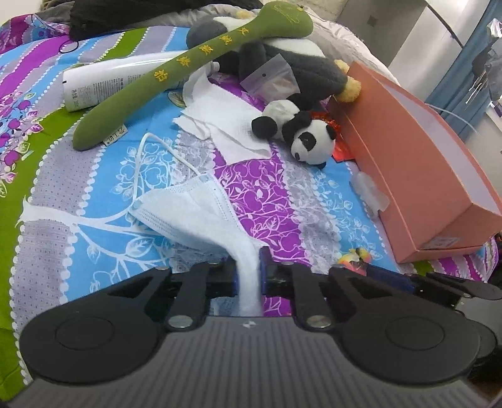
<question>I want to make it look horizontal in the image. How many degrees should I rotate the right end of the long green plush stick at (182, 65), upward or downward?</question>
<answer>Turn it down by 31°.</answer>
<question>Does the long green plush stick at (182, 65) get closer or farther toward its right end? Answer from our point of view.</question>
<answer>Farther.</answer>
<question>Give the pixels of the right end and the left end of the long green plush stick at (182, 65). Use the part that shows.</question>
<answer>(307, 10) and (74, 148)</answer>
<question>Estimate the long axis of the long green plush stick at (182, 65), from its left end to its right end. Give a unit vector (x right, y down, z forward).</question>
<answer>x=0.63, y=-0.70, z=0.33</answer>
